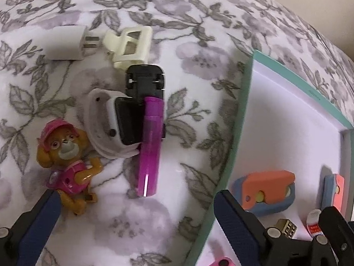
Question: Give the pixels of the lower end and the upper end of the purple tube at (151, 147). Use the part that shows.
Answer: (145, 197) and (156, 97)

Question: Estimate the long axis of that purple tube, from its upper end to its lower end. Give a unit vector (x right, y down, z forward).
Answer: x=-0.11, y=0.99, z=0.03

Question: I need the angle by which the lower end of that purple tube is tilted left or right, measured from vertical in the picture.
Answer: 6° left.

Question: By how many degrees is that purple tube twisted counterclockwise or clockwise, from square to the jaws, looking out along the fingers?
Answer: 5° clockwise.

